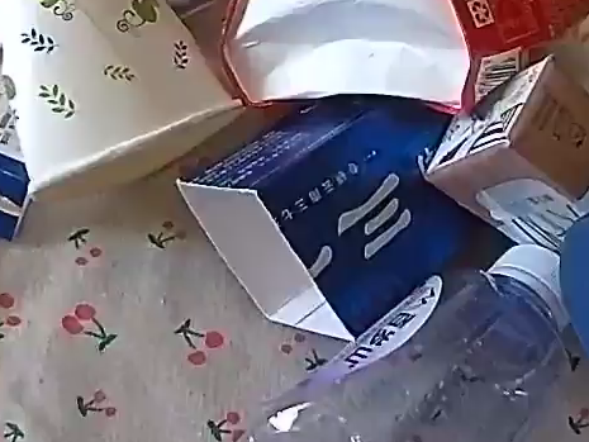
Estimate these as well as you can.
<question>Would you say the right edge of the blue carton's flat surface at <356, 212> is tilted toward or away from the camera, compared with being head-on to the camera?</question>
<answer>away from the camera</answer>
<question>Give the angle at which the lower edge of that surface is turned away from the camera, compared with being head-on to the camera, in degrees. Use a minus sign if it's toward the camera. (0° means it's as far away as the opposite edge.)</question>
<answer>-3</answer>
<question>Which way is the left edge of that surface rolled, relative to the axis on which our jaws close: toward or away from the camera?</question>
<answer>toward the camera</answer>
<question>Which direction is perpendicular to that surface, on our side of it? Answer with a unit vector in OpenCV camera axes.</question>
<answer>(0.52, -0.03, -0.86)</answer>
